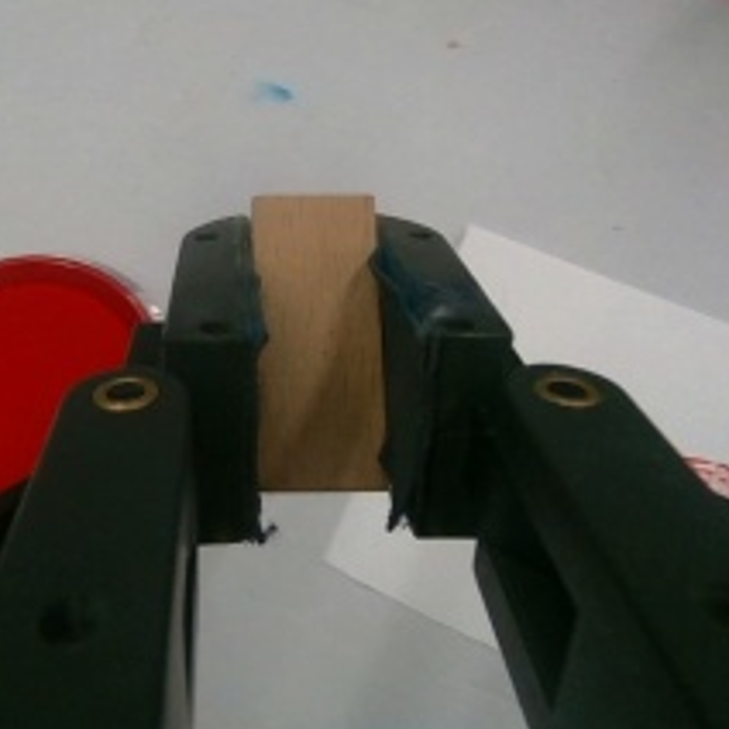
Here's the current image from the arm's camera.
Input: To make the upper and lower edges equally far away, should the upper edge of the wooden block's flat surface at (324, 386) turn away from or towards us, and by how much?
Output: Turn it 2° towards us
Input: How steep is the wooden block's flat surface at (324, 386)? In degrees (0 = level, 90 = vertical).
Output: 19°
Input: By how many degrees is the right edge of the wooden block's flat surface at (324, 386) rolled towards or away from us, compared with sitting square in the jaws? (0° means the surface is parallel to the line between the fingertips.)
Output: 3° away from us
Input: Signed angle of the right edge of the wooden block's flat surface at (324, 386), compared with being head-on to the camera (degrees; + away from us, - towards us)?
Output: 7
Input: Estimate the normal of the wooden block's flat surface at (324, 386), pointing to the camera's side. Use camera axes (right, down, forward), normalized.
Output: [0.17, -0.06, -0.98]
